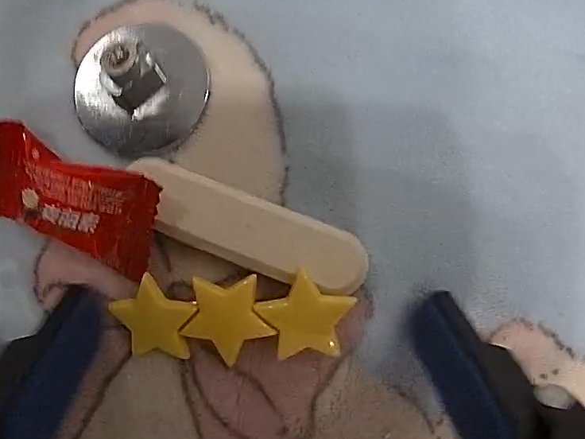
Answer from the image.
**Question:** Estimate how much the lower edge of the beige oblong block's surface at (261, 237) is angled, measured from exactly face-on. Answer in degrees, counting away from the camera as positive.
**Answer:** -3

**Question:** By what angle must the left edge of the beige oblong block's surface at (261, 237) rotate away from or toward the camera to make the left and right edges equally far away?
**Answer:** Turn it 1° away from the camera.

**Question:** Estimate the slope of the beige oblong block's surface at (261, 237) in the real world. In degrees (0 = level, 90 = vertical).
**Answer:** 1°.

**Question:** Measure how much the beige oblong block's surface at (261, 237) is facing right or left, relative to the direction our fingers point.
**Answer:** 0°.

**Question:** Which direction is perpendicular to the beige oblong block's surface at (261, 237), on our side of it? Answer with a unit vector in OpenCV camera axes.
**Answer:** x=0.07, y=-0.10, z=-0.99

